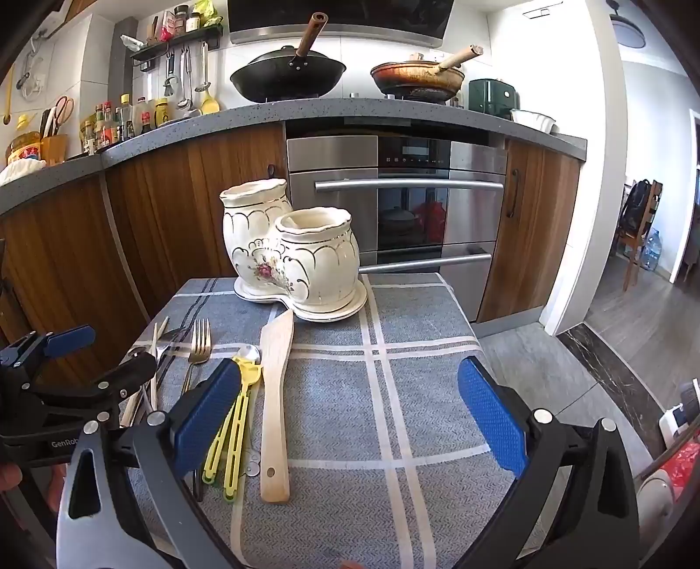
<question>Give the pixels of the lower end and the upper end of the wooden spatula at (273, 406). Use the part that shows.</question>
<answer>(276, 503) and (277, 308)</answer>
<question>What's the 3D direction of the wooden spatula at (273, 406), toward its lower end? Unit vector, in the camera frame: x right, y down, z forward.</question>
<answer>x=0.18, y=0.51, z=-0.84</answer>
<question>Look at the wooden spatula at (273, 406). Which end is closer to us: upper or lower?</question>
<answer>Lower.</answer>
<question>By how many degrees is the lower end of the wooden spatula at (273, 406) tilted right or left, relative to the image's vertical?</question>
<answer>0 degrees.</answer>
